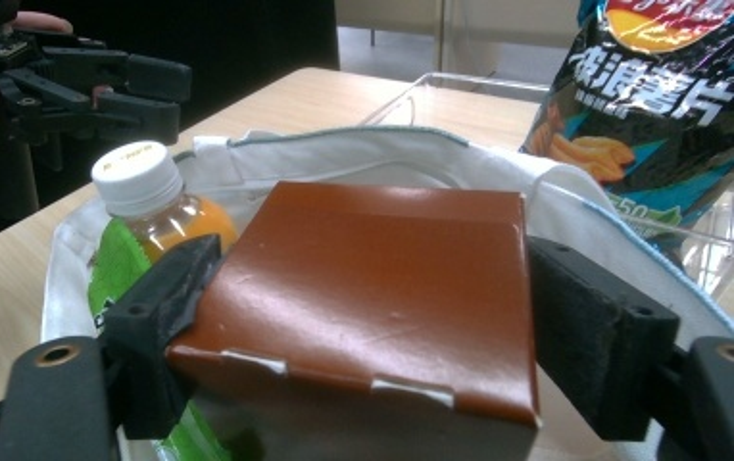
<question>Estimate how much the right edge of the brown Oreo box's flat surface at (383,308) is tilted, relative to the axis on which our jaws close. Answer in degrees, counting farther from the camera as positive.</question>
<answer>-6</answer>
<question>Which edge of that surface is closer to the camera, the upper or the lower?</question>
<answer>the lower edge</answer>
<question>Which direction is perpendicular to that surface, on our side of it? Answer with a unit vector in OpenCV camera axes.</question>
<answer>x=-0.04, y=-0.79, z=-0.61</answer>
